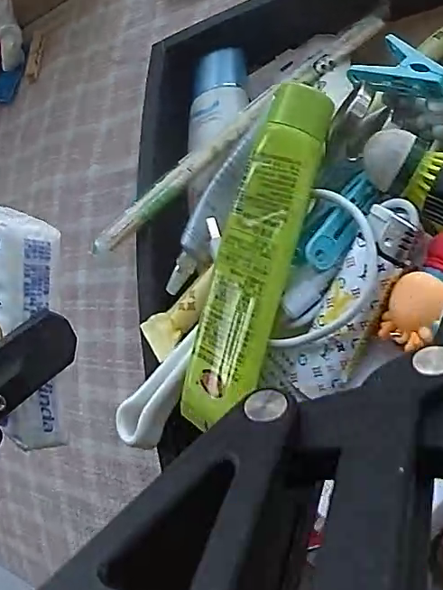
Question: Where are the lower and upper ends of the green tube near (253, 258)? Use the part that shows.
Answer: (209, 431) and (314, 88)

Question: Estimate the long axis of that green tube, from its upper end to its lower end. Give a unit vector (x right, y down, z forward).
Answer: (-0.32, 0.94, 0.15)

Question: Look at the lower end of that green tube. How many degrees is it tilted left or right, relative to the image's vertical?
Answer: left by 17 deg

